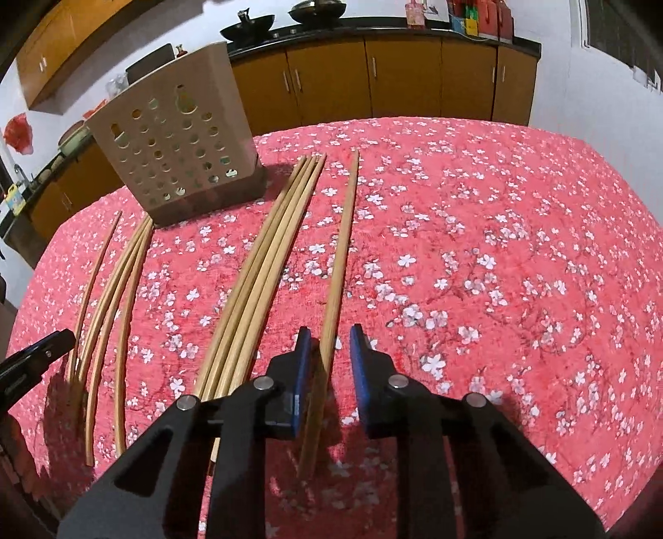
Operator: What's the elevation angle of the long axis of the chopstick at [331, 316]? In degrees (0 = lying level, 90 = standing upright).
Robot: 0°
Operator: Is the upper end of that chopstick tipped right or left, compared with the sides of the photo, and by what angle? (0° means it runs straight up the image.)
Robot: 9° right
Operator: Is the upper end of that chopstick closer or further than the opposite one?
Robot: Further
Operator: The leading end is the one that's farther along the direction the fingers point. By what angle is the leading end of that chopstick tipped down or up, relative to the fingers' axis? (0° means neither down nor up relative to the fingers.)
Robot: 39° up
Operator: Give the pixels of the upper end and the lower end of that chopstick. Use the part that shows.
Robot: [356, 150] and [304, 479]
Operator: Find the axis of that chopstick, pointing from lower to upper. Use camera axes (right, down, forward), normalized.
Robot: (0.14, -0.80, 0.58)
